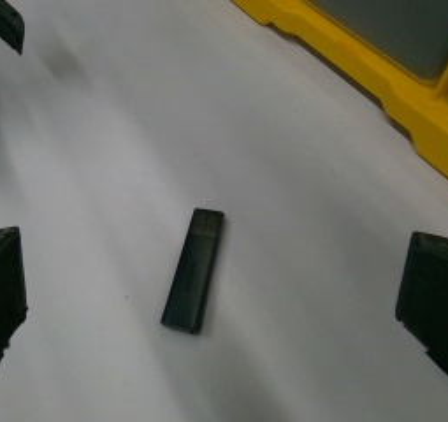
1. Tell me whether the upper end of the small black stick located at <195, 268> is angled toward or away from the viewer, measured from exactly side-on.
Away
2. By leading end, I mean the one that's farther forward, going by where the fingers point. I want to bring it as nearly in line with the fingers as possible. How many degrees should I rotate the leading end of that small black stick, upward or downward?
Turn it 42 deg down
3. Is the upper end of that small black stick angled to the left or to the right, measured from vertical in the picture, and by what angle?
15 deg right
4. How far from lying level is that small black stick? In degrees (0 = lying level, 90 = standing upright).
1 deg
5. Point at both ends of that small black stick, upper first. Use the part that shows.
<210, 209> and <179, 329>
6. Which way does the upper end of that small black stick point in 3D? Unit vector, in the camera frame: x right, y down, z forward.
(0.20, -0.84, 0.51)
